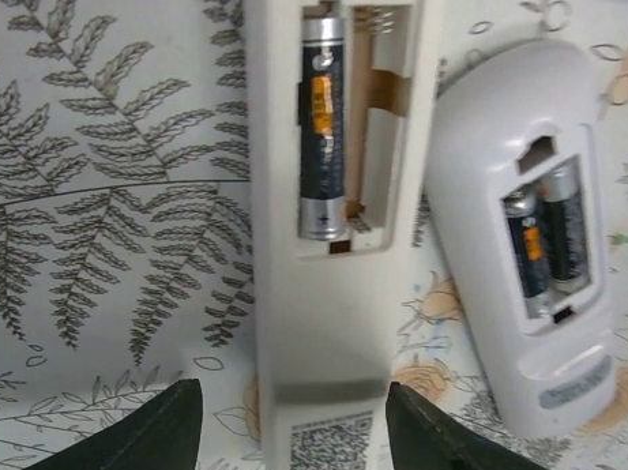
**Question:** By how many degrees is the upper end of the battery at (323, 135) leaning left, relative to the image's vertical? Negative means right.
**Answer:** 0

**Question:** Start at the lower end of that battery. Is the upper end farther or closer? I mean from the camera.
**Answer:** closer

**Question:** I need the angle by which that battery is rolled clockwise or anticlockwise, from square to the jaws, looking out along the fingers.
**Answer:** anticlockwise by 1 deg

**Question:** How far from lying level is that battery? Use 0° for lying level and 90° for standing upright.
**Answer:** 3 deg

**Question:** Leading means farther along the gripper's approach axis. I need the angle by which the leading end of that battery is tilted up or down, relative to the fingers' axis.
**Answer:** up by 74 deg

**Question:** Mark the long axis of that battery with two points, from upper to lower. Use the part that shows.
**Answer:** (324, 17) and (322, 240)

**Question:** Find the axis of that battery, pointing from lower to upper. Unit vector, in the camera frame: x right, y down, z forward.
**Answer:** (0.00, -0.91, -0.40)

